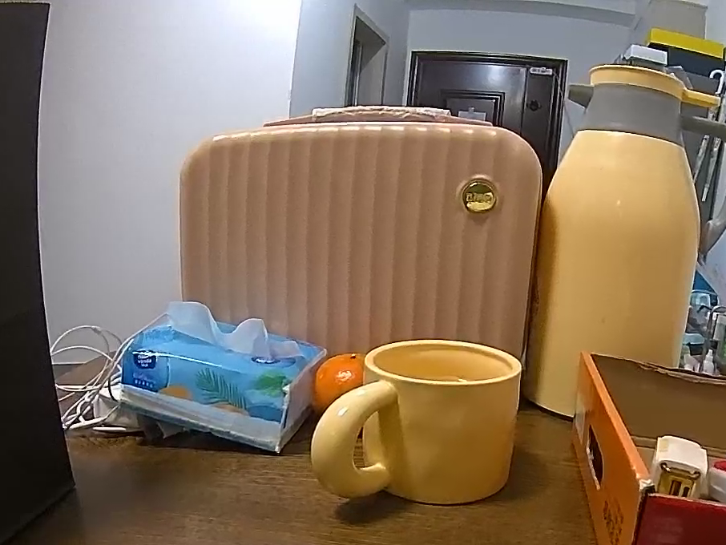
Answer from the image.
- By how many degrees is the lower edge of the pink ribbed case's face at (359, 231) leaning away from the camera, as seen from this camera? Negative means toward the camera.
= 3
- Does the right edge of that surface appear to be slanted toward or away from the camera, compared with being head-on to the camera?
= toward
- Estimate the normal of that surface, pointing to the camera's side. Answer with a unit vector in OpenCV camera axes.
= (-0.22, 0.12, -0.97)
